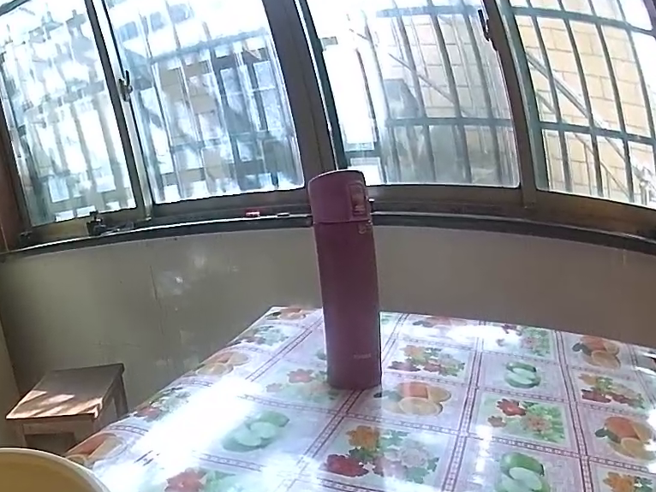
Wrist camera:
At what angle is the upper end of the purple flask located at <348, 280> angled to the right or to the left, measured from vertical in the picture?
left by 7 degrees
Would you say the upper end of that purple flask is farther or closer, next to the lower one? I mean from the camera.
closer
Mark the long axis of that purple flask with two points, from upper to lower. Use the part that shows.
<331, 172> and <358, 389>
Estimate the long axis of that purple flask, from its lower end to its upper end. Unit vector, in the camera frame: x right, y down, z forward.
(-0.12, -0.98, -0.13)
